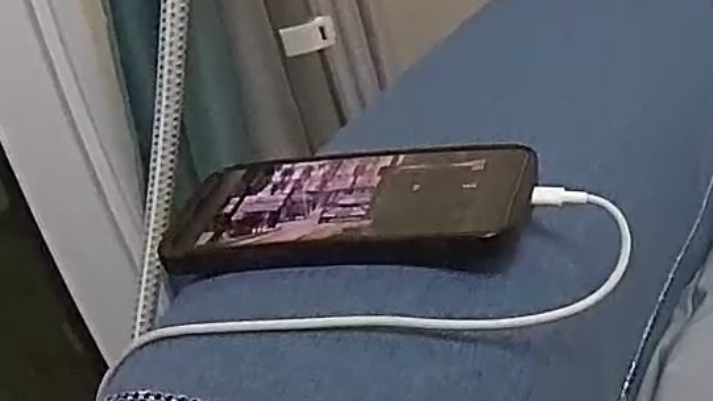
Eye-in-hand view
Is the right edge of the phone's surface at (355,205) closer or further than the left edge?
closer

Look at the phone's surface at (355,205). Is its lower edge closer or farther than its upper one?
closer

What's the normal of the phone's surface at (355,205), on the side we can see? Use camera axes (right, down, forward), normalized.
(-0.21, -0.84, -0.49)

